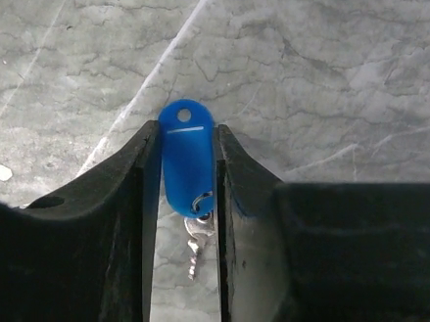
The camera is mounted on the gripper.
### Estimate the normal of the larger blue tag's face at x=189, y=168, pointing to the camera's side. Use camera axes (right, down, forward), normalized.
(0.02, 0.39, -0.92)

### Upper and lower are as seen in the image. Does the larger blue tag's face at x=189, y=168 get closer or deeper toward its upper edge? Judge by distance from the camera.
closer

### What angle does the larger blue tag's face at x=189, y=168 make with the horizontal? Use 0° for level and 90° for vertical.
2°

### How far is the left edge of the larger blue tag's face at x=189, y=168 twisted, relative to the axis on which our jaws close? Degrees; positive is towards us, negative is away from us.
0

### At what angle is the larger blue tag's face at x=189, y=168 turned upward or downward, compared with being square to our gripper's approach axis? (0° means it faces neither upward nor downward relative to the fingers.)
up by 39°

